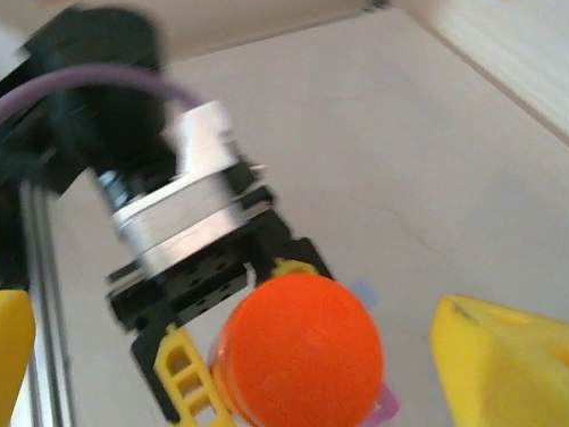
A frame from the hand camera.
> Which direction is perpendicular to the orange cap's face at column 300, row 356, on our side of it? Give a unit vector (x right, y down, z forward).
x=0.24, y=-0.27, z=-0.93
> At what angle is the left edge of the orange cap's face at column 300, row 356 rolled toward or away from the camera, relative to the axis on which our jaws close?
Toward by 7°.
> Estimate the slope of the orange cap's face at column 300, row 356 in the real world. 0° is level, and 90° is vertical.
20°.
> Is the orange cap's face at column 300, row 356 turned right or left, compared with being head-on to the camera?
Right.
